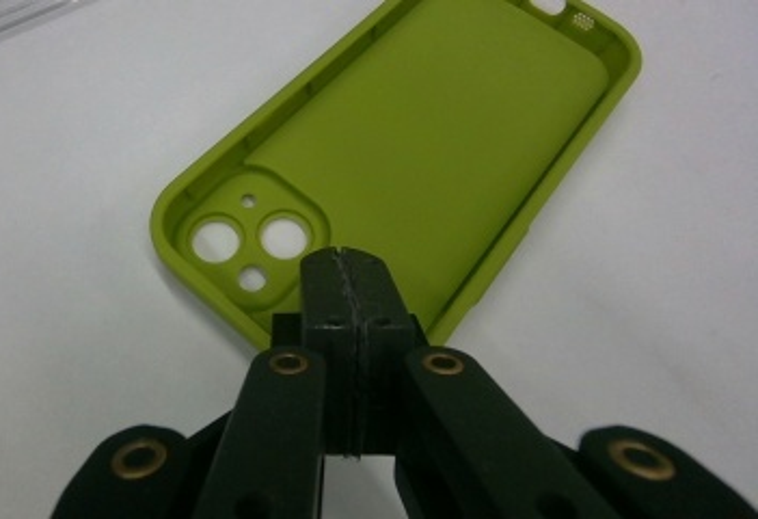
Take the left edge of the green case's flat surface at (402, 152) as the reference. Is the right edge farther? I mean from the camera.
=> yes
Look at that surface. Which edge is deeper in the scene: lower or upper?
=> upper
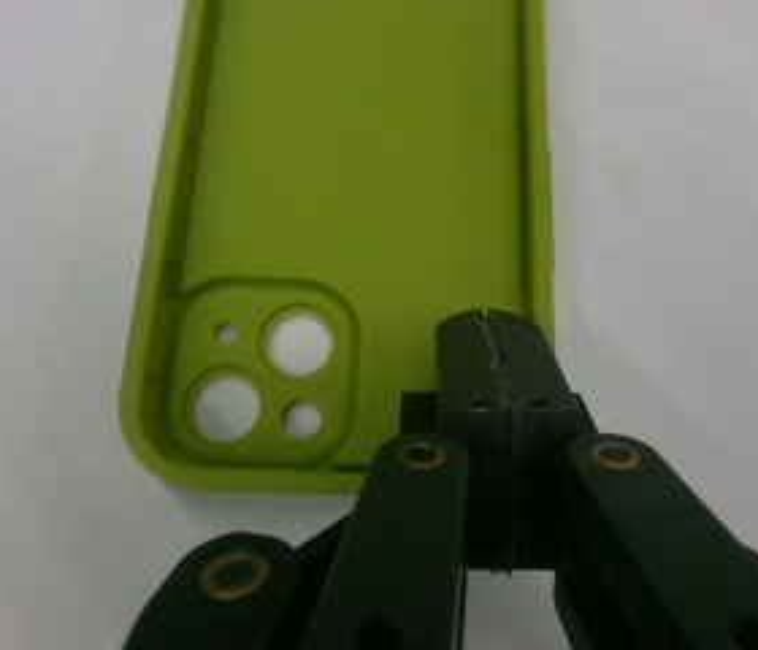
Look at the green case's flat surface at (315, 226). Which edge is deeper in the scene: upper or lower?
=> upper
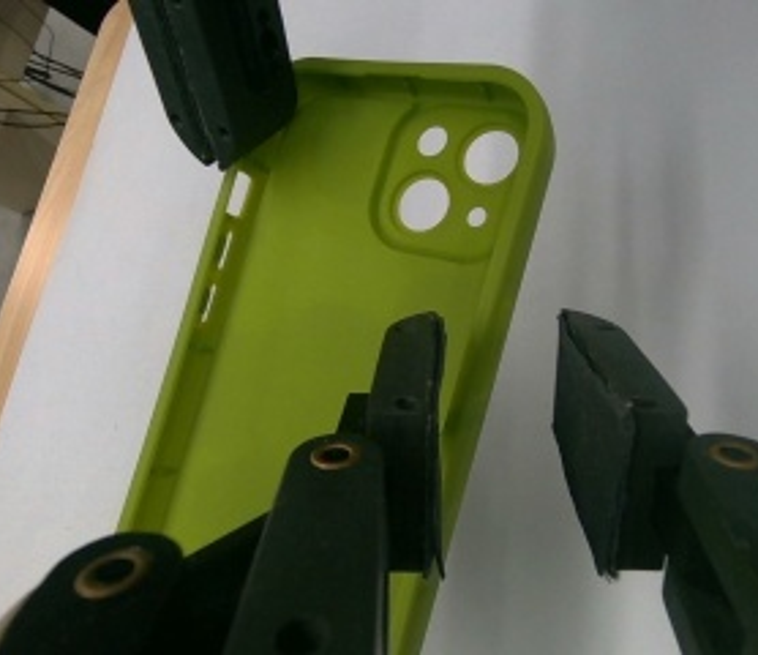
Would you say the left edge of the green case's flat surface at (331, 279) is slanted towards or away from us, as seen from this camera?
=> away
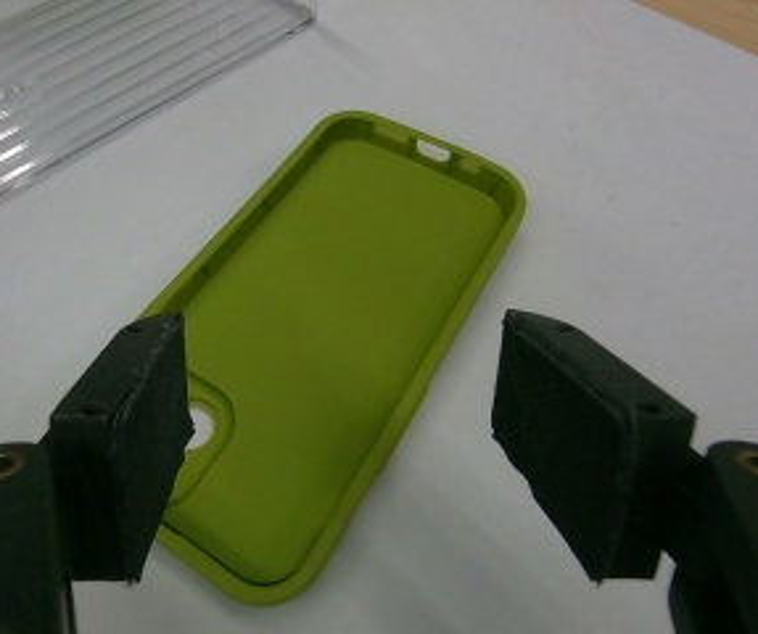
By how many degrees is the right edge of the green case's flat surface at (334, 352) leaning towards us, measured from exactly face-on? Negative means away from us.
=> -5
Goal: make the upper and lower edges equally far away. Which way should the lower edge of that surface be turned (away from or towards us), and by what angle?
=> turn it 28 degrees away from us
